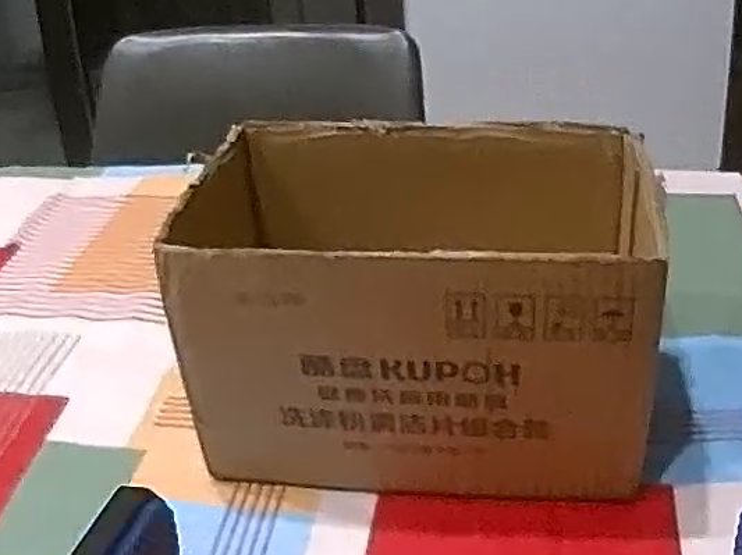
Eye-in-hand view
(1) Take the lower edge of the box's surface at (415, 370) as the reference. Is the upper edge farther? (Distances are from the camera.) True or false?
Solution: false
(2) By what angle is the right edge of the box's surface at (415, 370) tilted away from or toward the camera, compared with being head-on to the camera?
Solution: toward by 10°
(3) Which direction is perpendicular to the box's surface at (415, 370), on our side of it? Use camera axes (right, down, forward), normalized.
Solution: x=-0.18, y=0.55, z=-0.81
